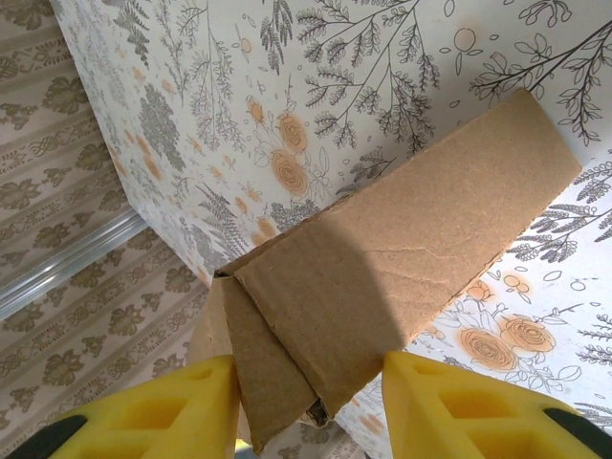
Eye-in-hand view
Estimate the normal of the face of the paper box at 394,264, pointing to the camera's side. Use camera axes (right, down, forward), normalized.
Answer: (0.31, -0.26, -0.91)
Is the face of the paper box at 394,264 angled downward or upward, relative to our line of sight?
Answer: Up.
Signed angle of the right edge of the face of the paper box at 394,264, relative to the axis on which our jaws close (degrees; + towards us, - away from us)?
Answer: -19
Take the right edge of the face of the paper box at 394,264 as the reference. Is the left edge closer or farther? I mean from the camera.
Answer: Closer.
